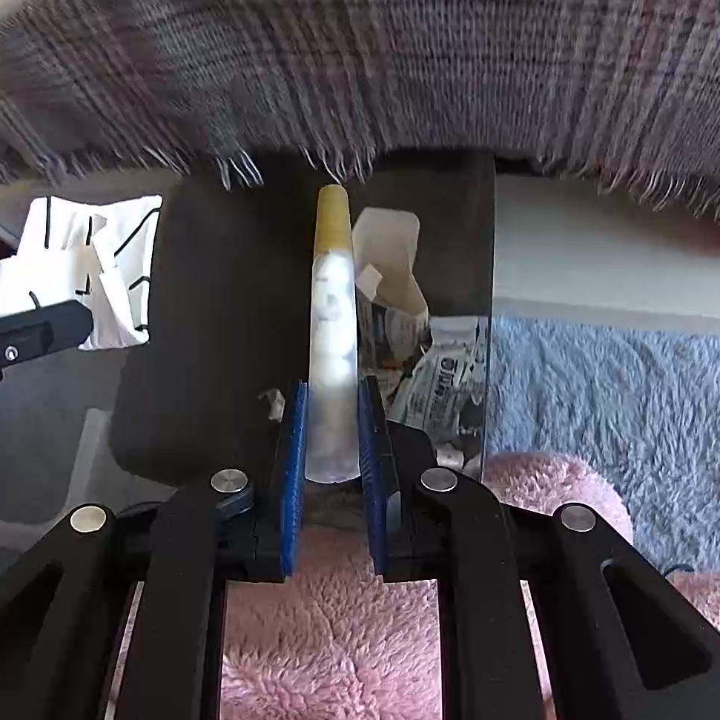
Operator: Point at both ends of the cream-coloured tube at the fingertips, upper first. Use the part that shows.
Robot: 331,185 and 333,483
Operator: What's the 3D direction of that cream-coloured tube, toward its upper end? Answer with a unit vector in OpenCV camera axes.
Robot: [-0.03, -0.92, 0.40]
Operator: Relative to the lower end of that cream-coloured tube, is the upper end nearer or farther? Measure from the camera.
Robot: Farther
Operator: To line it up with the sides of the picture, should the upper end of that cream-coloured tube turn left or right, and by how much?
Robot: 0 degrees
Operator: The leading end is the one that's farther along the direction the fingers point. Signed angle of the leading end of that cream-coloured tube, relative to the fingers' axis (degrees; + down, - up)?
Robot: -42
